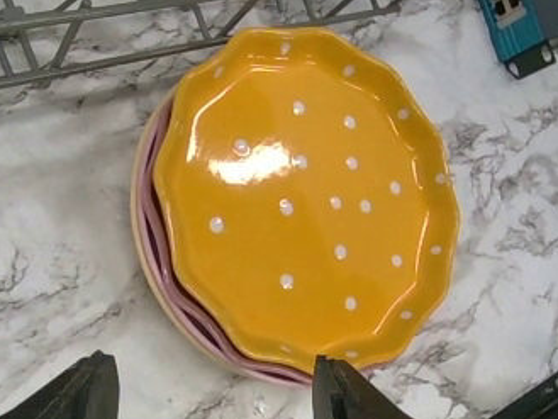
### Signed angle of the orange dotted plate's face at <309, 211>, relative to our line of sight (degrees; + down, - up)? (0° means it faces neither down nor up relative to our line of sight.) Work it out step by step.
Normal (right, down, forward): x=0.50, y=-0.21, z=-0.84
Result: -14

